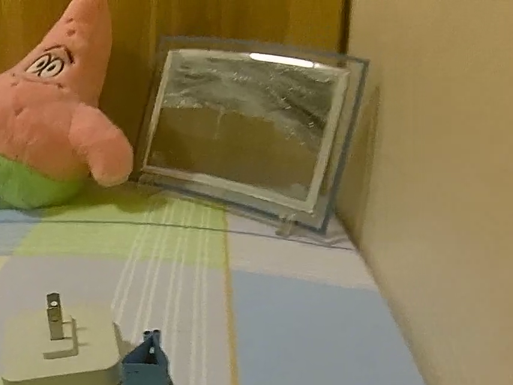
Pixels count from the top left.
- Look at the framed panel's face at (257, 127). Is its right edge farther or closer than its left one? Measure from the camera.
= closer
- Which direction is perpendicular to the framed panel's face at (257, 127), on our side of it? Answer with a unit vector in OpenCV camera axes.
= (-0.39, -0.06, -0.92)
